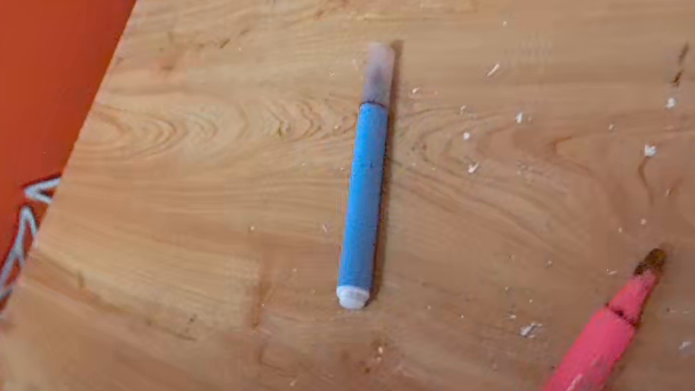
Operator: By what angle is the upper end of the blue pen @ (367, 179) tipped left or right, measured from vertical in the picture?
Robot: 7 deg right.
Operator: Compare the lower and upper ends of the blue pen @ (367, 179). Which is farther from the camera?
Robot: The upper end.
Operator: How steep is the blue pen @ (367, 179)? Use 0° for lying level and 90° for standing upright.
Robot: 1 deg.
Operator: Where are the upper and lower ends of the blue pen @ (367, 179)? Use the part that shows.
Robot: (382, 43) and (352, 309)
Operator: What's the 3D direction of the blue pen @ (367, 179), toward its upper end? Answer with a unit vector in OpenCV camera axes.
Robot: [0.12, -0.85, 0.51]
